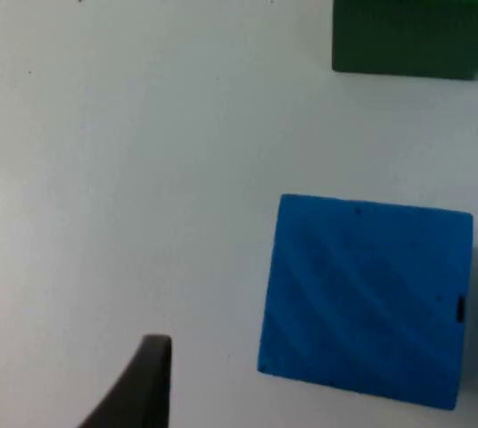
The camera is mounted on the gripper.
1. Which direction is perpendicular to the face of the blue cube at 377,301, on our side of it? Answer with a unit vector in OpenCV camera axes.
x=-0.17, y=-0.23, z=-0.96
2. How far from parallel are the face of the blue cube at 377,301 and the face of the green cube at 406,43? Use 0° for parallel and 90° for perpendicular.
86 degrees.
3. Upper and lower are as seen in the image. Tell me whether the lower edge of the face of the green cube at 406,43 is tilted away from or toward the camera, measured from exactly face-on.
Away.
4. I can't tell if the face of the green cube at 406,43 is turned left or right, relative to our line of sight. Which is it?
Left.
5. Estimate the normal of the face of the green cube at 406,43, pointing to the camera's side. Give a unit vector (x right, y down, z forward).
x=-0.21, y=0.94, z=-0.27
